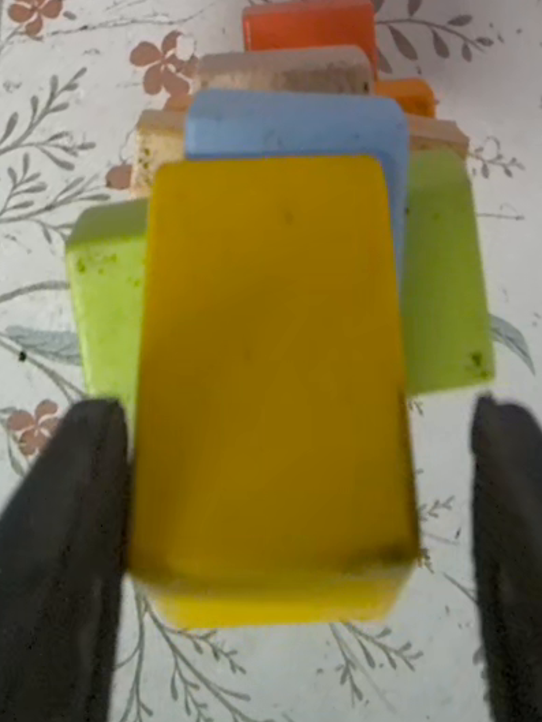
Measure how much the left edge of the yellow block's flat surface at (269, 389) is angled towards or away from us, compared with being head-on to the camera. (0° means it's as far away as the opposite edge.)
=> towards by 1°
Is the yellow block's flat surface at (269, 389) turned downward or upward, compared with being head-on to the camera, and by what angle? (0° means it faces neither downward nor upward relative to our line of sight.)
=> up by 8°
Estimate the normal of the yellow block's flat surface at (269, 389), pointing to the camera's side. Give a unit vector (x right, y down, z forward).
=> (0.02, -0.16, -0.99)
